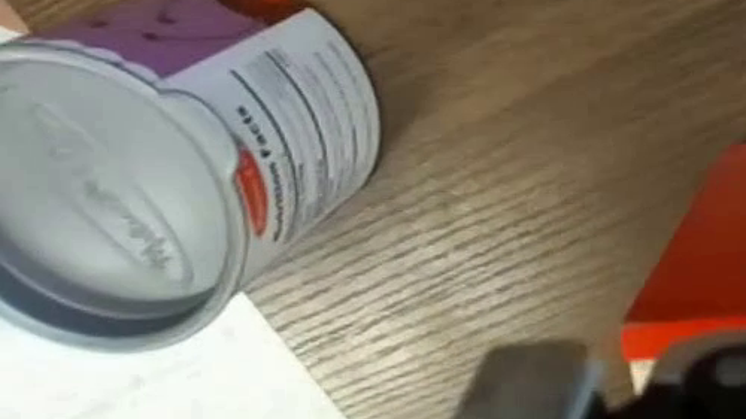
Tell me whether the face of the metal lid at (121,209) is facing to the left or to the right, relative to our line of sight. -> To the left.
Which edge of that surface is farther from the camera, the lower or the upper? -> The lower edge.
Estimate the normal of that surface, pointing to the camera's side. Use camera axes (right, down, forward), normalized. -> [-0.52, 0.46, -0.72]
